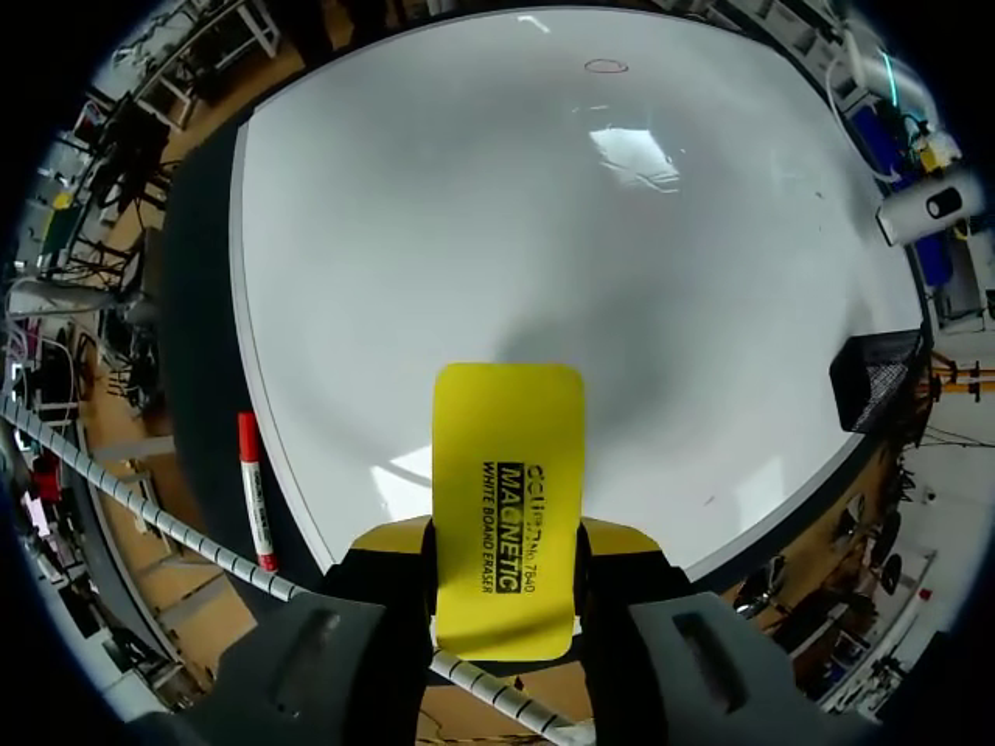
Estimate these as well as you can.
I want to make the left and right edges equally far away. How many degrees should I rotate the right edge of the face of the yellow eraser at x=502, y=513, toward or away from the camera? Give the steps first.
Normal (right, down, forward): [-0.01, -0.22, -0.98]
Result: turn it toward the camera by 1 degree
